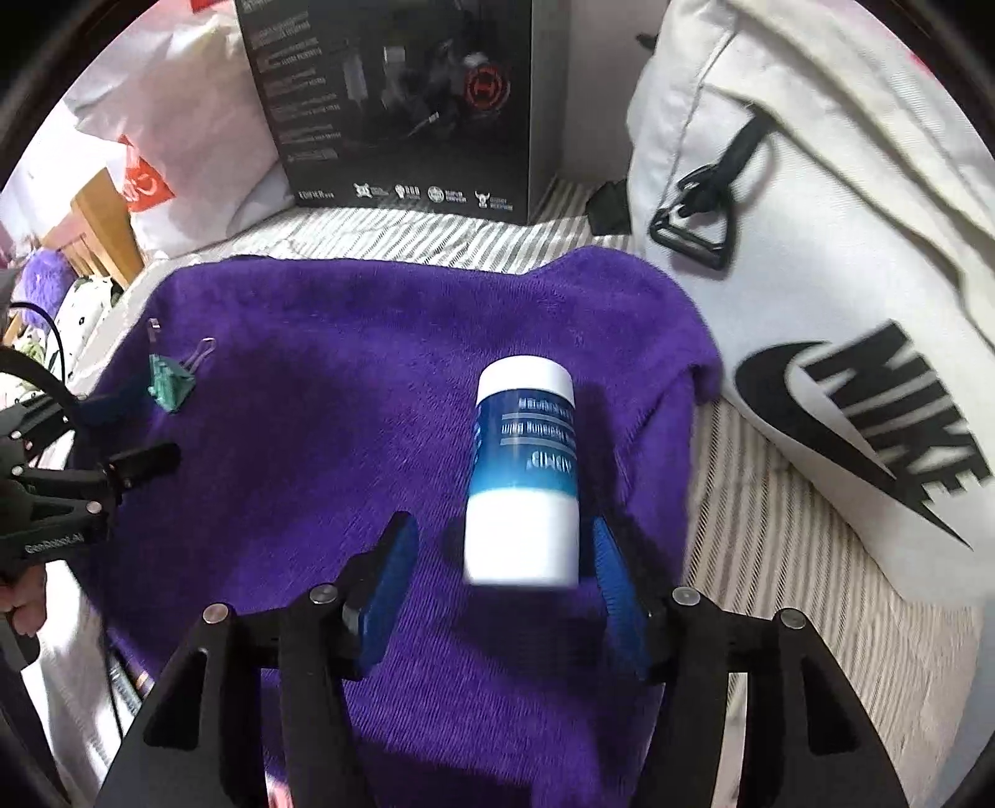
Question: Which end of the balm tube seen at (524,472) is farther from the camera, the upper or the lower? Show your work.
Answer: Ends: lower (521,587); upper (526,356)
Axis, upper to lower (right, down, forward): x=-0.05, y=0.86, z=-0.51
Result: upper

